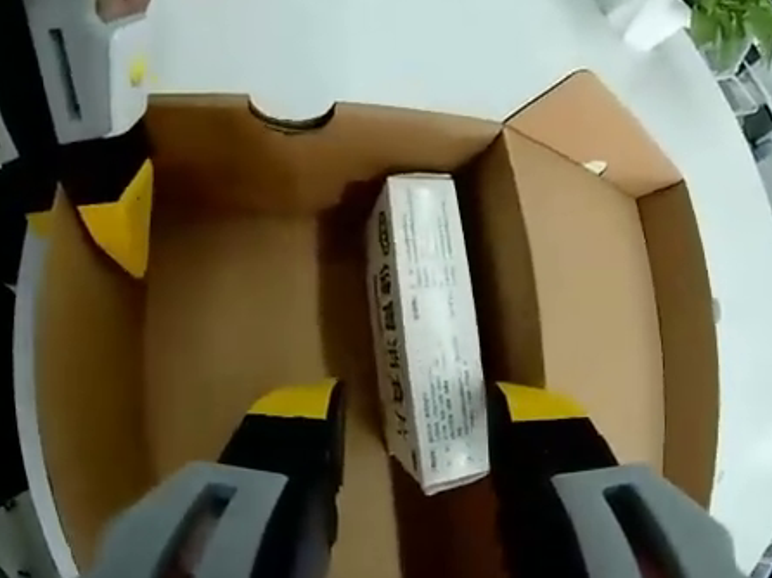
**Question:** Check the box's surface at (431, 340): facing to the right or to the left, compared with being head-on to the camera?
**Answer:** right

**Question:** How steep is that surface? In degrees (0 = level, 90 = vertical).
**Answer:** 5°

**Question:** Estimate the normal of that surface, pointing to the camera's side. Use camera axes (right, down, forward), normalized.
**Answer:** (0.19, -0.17, -0.97)

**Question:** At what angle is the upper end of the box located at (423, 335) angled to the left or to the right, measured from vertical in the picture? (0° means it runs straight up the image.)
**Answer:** left by 6°

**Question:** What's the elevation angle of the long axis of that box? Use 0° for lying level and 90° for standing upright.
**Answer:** 1°

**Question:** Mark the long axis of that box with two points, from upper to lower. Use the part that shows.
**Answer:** (405, 175) and (440, 492)

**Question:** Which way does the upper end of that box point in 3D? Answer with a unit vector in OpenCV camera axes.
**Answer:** (-0.09, -0.99, 0.14)

